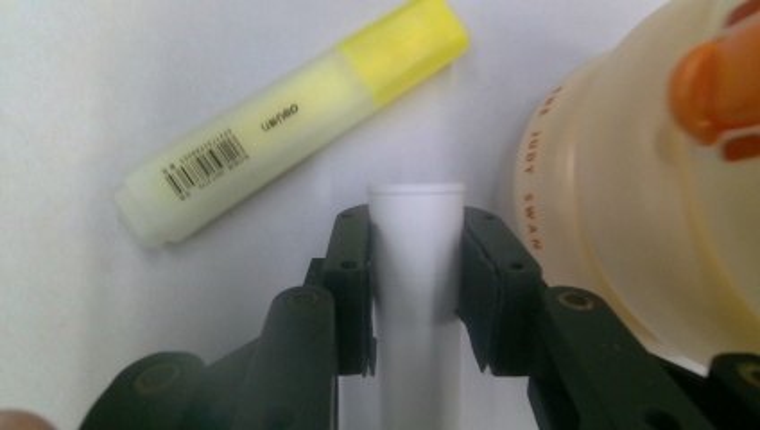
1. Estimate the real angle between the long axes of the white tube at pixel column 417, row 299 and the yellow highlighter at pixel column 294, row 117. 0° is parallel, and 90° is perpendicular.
60 degrees
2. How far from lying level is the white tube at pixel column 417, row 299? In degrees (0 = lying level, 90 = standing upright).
13 degrees
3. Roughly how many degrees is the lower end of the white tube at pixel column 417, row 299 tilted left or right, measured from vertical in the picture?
Right by 3 degrees
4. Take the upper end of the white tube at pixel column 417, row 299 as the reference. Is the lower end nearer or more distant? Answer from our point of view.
More distant
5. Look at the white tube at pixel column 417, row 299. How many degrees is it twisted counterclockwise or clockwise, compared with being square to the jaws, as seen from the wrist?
Counterclockwise by 4 degrees
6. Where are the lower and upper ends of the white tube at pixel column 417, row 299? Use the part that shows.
column 423, row 429 and column 411, row 184
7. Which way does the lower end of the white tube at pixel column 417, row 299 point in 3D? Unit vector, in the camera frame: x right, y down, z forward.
x=0.06, y=0.99, z=0.14
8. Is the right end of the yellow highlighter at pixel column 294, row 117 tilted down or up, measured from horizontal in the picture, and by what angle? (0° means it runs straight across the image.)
Up by 32 degrees
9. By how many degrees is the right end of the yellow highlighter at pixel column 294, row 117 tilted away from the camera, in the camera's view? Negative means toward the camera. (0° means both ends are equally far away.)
9
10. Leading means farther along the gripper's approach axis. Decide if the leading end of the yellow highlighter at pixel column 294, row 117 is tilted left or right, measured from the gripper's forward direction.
Right
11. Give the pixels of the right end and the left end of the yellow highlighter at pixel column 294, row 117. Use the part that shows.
column 457, row 14 and column 125, row 225
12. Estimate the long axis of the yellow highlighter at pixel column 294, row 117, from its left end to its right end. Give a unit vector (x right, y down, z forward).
x=0.80, y=-0.57, z=0.16
